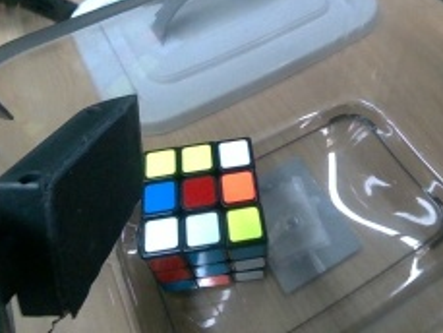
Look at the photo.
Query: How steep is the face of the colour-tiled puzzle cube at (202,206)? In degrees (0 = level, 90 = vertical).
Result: 1 degree
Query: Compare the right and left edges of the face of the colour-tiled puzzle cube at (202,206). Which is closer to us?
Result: right
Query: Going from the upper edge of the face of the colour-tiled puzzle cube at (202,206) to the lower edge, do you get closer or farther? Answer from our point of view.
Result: closer
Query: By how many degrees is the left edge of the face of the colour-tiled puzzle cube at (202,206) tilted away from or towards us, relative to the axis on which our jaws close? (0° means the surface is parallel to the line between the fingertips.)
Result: away by 2 degrees
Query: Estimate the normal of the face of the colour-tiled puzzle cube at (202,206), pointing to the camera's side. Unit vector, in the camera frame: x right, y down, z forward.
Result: (-0.12, -0.50, -0.86)
